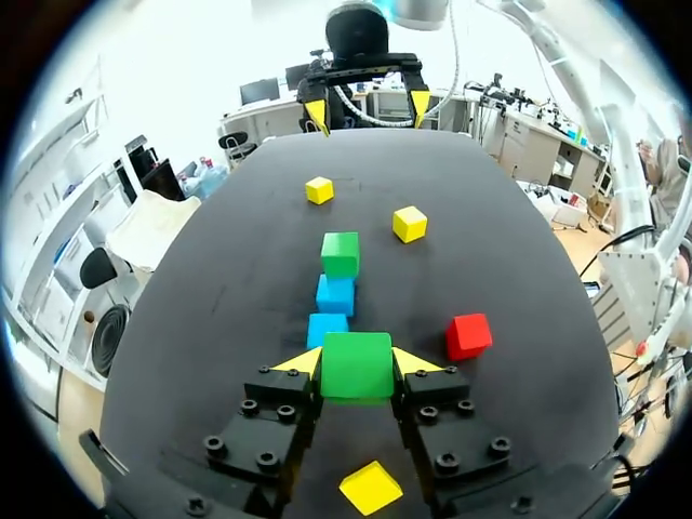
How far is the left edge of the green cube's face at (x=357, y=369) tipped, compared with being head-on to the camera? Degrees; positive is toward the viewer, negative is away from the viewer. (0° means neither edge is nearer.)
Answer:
0
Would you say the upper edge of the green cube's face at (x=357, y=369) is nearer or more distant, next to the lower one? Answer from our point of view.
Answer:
more distant
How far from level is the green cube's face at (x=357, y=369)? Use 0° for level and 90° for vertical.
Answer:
5 degrees
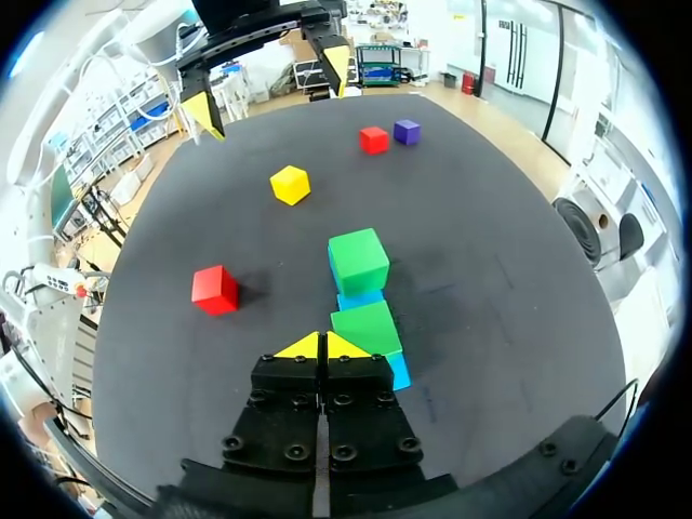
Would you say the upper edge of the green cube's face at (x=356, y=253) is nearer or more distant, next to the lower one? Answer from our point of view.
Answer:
more distant
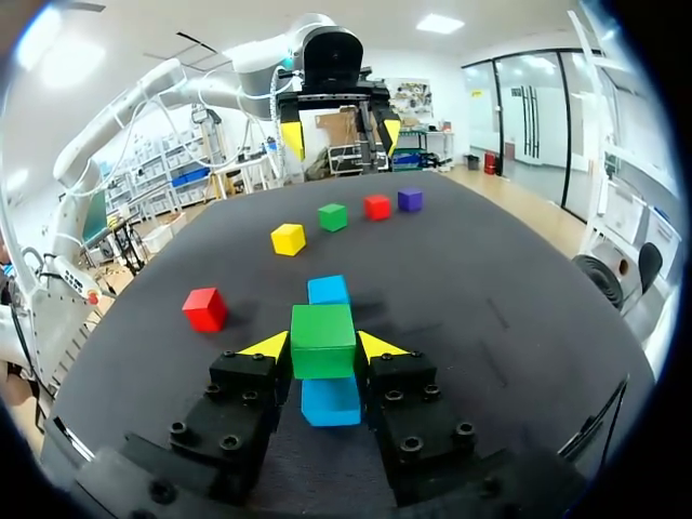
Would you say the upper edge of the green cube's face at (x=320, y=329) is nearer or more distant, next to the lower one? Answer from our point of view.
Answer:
more distant
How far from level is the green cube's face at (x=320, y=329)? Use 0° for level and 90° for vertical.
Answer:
8 degrees
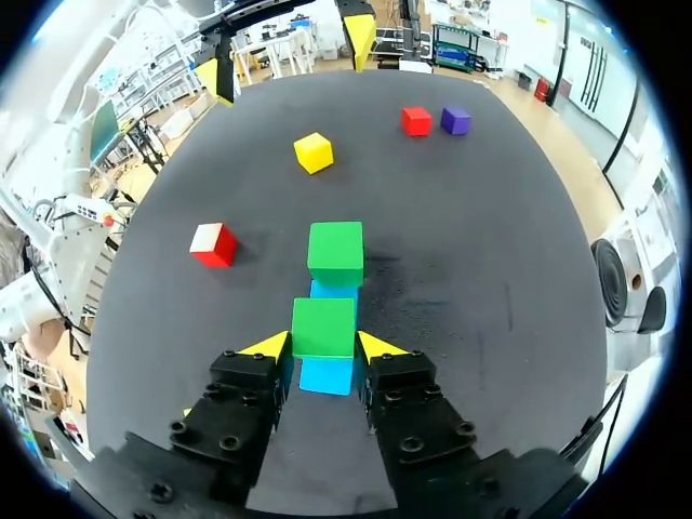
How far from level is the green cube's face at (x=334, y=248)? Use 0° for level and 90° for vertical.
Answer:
1 degree
